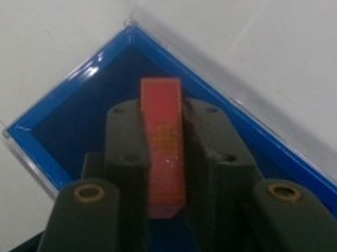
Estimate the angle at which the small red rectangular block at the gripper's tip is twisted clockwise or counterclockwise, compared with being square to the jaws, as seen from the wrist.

Counterclockwise by 4 deg

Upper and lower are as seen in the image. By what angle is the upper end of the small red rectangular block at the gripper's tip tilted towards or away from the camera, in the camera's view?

Away from the camera by 21 deg

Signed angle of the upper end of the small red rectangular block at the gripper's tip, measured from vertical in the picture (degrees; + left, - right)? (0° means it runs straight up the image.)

5

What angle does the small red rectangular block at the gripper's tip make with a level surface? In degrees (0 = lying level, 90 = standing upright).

2 deg

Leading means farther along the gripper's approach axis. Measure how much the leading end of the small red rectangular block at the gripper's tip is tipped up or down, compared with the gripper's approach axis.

Up by 46 deg

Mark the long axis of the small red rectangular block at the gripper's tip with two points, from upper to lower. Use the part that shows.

159,77 and 172,217

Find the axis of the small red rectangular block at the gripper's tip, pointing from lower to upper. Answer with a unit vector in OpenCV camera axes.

[-0.09, -0.91, 0.40]

